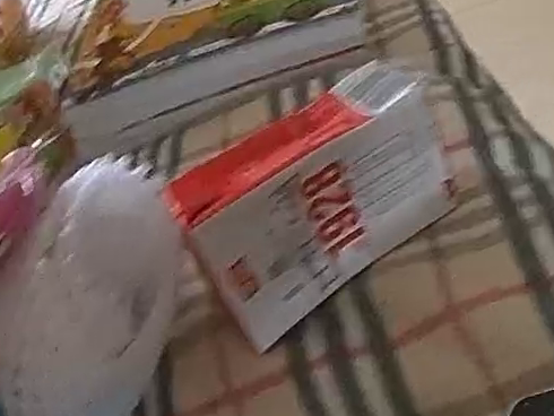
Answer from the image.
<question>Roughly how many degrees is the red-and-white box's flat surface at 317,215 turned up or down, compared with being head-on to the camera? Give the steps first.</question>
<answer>Normal (right, down, forward): (0.29, 0.37, -0.88)
Result: 24° down</answer>
